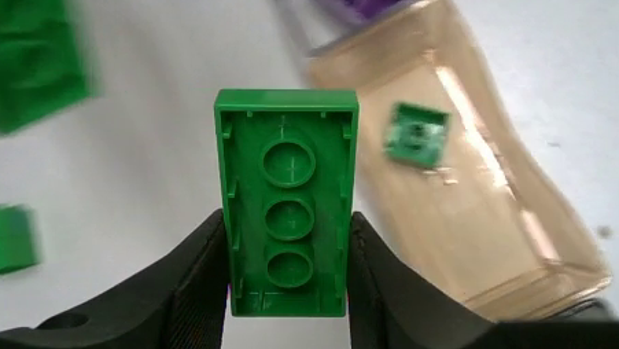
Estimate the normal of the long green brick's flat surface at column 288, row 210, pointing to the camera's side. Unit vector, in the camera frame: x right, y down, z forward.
[-0.03, 0.50, -0.86]

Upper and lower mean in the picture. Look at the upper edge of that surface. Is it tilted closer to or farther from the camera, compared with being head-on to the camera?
Closer

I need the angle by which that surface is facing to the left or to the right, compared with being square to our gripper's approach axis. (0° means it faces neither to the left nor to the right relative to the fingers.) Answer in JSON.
{"direction": "left", "degrees": 1}

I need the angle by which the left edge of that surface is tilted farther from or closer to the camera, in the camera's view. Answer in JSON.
{"direction": "farther", "degrees": 4}

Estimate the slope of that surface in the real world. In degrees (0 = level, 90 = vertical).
37 degrees

